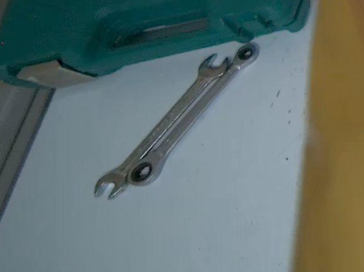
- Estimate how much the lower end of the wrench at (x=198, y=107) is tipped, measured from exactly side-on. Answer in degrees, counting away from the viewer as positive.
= 3
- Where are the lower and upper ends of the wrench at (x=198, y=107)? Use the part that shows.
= (x=132, y=184) and (x=253, y=44)
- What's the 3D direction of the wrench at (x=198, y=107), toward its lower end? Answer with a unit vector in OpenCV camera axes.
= (-0.55, 0.83, 0.10)
